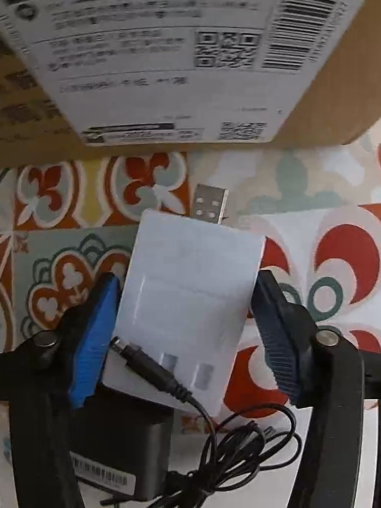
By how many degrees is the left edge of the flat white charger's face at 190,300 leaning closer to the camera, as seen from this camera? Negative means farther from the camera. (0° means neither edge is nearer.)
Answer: -2
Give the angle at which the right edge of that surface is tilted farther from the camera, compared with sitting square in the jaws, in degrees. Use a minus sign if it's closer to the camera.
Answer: -3
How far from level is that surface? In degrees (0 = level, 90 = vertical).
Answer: 3 deg.
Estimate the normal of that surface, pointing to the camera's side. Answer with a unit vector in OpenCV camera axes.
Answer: x=-0.04, y=-0.01, z=-1.00
